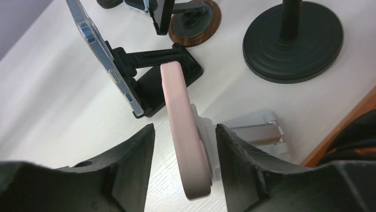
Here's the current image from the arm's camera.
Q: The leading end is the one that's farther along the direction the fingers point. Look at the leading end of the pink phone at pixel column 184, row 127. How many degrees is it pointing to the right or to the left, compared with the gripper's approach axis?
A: Left by 13 degrees
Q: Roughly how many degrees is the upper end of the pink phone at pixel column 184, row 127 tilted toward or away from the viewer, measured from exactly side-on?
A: Away by 23 degrees
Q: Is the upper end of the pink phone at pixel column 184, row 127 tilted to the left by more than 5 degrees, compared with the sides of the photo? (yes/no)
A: Yes
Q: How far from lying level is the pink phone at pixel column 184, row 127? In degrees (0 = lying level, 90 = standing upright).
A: 1 degree
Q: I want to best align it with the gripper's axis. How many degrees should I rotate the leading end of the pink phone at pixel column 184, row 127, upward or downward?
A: Turn it down by 12 degrees
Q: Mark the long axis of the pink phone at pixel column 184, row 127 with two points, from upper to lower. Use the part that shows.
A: column 169, row 62 and column 201, row 197
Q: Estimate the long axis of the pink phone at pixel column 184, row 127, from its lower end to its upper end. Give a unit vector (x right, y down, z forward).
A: [-0.23, -0.87, 0.44]
